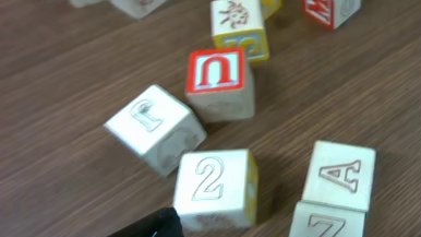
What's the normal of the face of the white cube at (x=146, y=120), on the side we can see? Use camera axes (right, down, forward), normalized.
x=-0.26, y=-0.49, z=-0.83
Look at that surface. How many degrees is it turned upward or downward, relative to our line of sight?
Up by 32 deg
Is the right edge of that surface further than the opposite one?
No
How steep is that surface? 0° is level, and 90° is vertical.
2 deg
